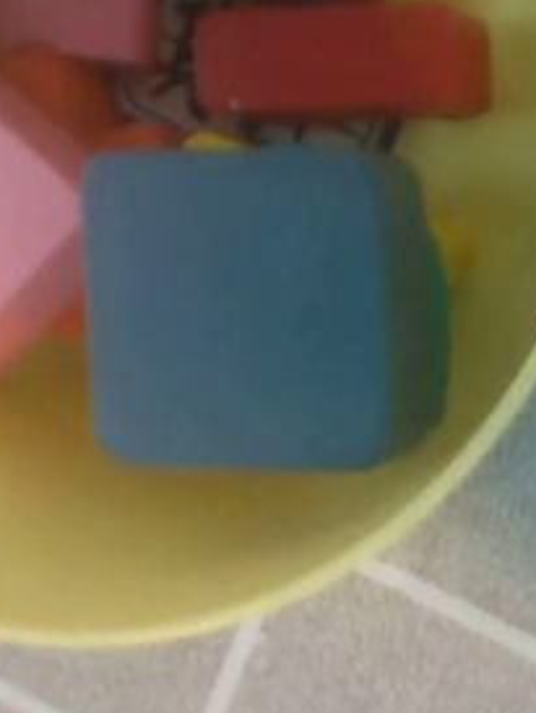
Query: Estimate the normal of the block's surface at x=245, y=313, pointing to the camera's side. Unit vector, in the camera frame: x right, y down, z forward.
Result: [-0.45, 0.03, -0.89]
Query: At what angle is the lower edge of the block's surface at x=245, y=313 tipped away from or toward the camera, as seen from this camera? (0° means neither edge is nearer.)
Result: 0 deg
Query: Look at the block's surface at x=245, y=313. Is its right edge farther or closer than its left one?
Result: Closer
